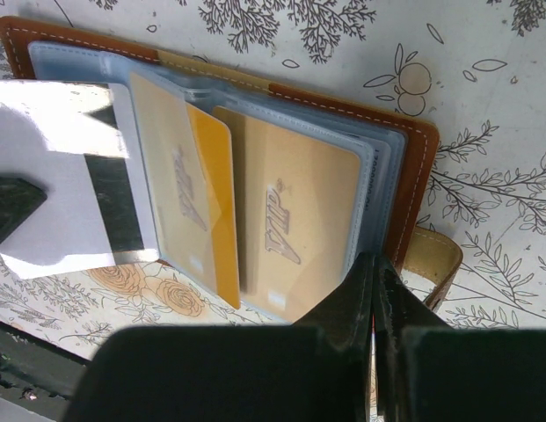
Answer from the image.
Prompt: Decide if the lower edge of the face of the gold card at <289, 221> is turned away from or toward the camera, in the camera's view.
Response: Away

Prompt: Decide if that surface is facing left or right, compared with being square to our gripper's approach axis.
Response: Left

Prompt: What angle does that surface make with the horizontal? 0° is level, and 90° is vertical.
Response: 7°

